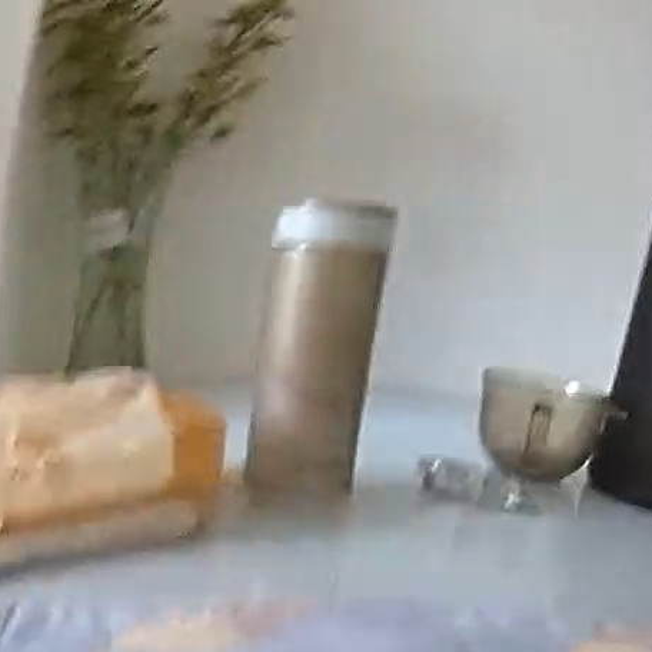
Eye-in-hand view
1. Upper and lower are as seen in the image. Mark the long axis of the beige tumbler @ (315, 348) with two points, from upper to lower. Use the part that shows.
(332, 200) and (303, 498)
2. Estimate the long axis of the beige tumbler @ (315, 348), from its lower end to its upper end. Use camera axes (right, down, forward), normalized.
x=0.07, y=-1.00, z=-0.07
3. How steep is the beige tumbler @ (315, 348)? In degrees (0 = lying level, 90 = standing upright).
87 deg
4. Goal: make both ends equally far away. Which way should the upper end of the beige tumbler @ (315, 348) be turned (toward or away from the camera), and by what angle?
turn it away from the camera by 6 deg
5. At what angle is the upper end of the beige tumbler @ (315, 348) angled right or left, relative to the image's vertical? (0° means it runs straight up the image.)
right by 6 deg
